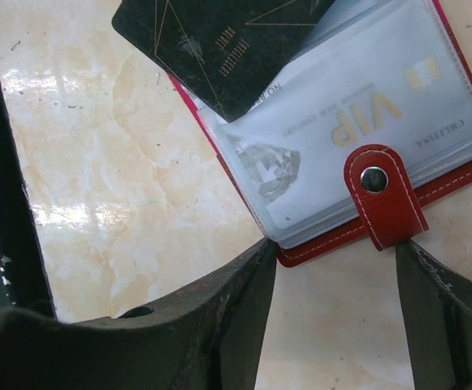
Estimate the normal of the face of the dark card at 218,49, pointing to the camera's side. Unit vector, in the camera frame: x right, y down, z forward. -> (-0.22, 0.35, -0.91)
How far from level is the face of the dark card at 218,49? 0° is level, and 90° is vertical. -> 11°.
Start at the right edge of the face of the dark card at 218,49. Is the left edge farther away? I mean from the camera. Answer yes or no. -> Yes.
